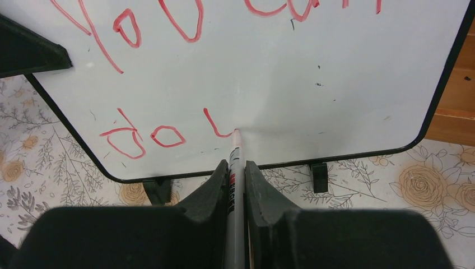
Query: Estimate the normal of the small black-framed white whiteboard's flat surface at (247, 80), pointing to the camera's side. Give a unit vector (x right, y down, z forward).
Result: (0.01, 0.63, -0.77)
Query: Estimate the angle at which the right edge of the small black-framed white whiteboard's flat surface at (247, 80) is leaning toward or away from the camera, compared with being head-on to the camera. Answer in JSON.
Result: {"direction": "away", "degrees": 3}
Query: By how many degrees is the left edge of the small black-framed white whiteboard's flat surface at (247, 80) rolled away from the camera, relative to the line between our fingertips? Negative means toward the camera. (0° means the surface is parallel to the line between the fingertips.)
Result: -1
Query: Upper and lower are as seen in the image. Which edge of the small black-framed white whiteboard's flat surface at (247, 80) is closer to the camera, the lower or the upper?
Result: Upper
